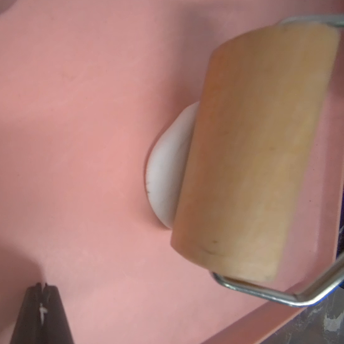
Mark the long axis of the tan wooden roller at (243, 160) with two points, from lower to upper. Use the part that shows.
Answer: (227, 276) and (263, 28)
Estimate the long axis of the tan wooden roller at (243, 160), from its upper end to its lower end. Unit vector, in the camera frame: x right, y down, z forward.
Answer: (-0.10, 0.99, 0.03)
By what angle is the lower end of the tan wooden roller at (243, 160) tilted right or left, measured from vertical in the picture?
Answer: left by 8 deg
